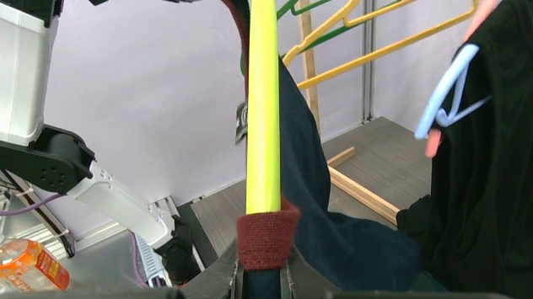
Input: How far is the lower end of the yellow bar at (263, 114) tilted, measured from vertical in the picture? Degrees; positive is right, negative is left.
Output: 0
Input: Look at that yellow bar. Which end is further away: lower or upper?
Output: Upper.
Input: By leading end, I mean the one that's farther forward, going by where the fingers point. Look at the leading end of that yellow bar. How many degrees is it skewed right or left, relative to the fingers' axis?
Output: Left by 1°.
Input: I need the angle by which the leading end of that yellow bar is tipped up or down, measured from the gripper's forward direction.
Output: Up by 20°.
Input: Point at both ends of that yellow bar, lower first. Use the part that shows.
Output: (263, 213) and (263, 0)
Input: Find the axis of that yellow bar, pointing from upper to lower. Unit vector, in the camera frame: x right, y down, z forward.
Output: (0.00, 0.87, -0.49)
